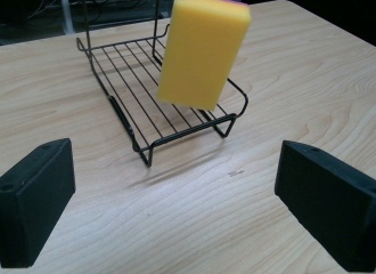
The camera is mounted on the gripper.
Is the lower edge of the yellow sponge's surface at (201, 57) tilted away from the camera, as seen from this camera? yes
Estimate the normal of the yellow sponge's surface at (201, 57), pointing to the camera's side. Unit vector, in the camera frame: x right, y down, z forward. (-0.01, 0.72, -0.69)
